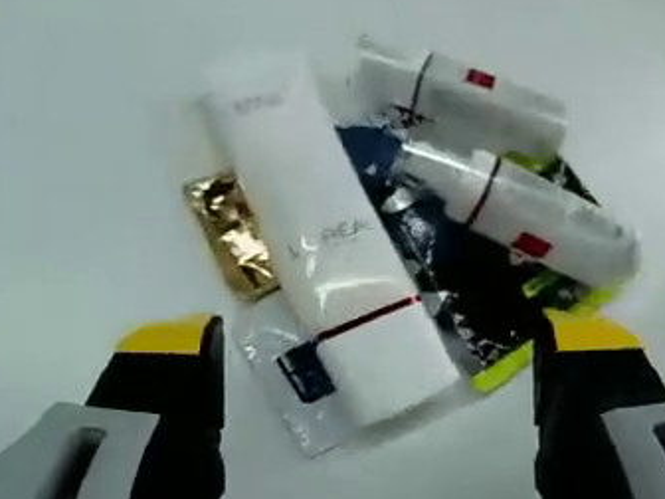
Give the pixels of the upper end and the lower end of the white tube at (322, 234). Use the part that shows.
(246, 54) and (410, 407)
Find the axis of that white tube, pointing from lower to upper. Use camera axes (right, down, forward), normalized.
x=-0.39, y=-0.83, z=0.39
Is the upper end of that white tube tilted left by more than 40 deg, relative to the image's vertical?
No
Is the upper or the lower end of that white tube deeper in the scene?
Upper
